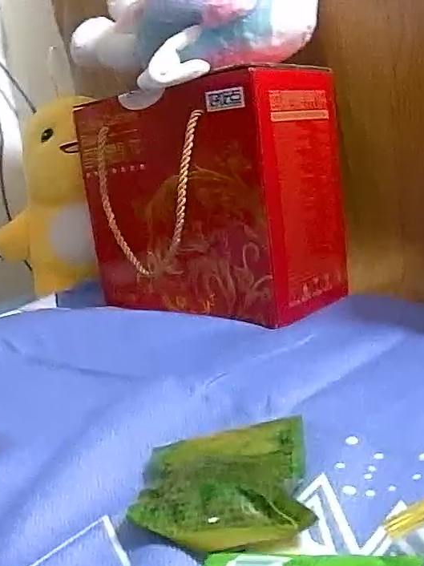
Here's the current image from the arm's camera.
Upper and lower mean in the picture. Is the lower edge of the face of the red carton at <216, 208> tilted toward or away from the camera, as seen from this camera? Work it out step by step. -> Normal (right, down, forward): [-0.65, 0.26, -0.72]
Result: away
